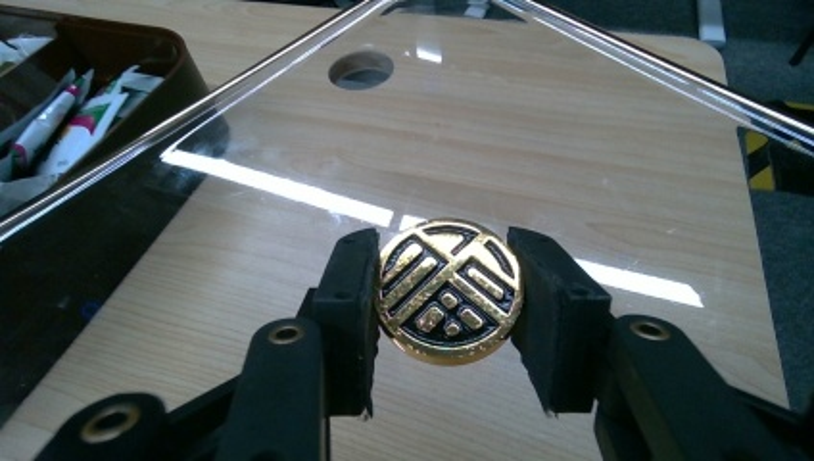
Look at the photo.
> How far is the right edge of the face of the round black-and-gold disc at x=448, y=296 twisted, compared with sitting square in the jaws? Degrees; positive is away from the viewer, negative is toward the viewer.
-7
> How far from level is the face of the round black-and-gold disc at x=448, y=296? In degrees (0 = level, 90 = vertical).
7°.
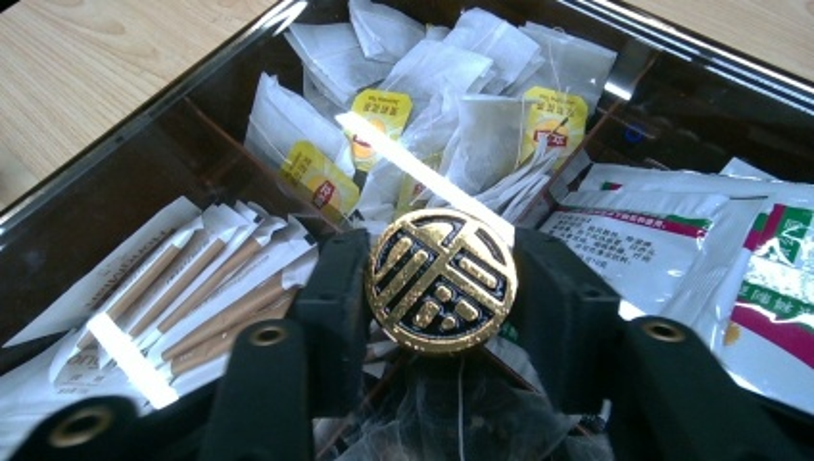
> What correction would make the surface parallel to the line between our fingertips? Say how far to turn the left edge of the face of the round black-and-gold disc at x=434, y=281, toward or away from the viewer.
Turn it 4° toward the viewer.
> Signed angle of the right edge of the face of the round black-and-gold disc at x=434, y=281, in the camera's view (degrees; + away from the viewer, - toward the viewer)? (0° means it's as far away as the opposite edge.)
0
